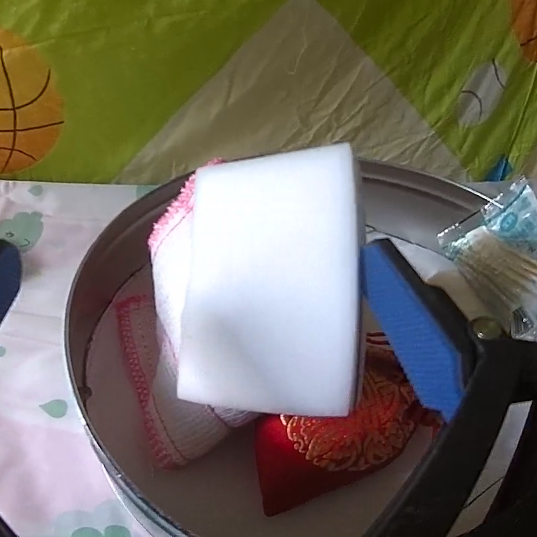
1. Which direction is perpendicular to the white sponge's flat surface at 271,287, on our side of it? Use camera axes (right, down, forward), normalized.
(-0.38, -0.06, -0.92)
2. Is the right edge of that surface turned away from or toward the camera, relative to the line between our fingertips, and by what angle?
34 degrees toward
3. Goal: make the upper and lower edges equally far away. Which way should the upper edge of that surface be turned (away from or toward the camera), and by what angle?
Turn it 1 degree toward the camera
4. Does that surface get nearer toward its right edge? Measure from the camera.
Yes
